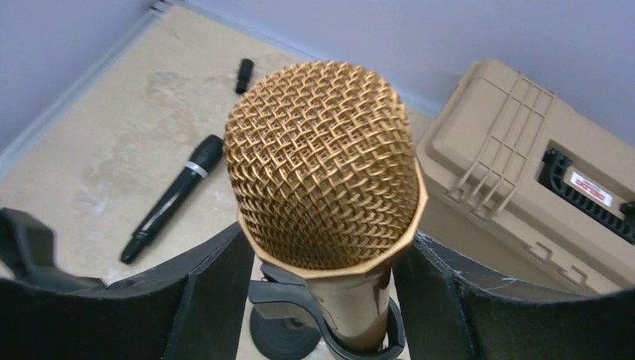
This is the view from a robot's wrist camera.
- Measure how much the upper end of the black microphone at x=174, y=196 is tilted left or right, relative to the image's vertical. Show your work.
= Ends: upper x=220, y=138; lower x=123, y=262
Result: Right by 38°.
